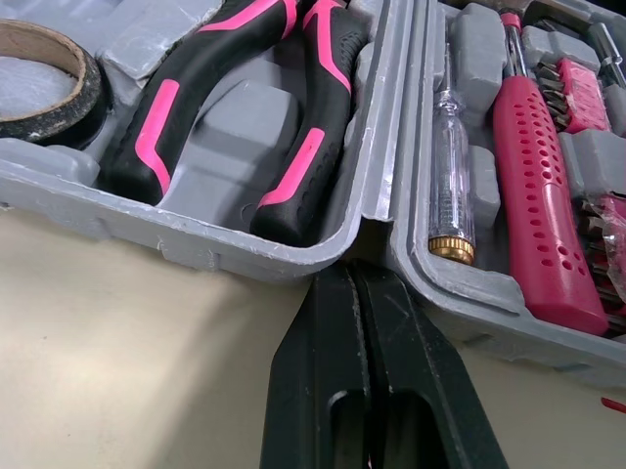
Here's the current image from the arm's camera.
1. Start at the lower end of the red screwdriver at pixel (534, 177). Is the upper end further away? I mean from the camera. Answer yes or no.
Yes.
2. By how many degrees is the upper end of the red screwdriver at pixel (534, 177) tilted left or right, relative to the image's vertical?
Left by 10°.
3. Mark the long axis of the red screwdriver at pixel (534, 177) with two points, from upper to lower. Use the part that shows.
(503, 13) and (562, 336)
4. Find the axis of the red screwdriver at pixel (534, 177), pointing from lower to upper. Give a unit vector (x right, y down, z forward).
[0.20, -0.80, 0.57]
